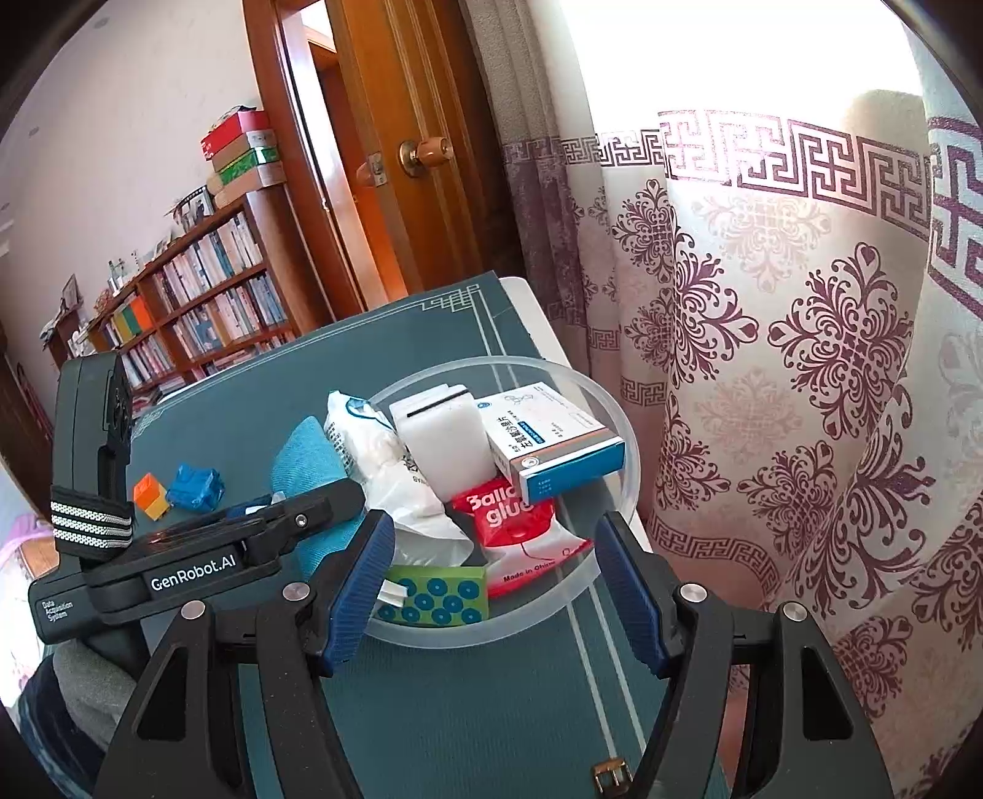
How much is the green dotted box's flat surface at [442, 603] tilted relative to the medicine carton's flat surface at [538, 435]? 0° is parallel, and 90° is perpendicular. 59°
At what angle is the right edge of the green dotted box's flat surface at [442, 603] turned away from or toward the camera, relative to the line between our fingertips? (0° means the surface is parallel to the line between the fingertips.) Toward by 3°
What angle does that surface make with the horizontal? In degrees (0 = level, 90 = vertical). 51°
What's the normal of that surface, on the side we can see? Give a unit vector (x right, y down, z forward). [-0.05, -0.01, -1.00]
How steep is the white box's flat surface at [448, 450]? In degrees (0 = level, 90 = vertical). 61°
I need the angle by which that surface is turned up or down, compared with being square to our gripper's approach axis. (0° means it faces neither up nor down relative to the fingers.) Up by 9°
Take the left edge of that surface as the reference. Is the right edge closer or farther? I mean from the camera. Farther
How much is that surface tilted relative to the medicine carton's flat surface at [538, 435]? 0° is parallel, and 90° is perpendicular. 67°
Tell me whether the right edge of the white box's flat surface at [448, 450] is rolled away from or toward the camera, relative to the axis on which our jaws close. Away
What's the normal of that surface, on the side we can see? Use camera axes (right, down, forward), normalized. [0.29, 0.05, -0.95]
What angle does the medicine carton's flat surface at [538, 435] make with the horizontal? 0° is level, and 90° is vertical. 9°
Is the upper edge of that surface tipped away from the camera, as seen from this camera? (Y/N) Y
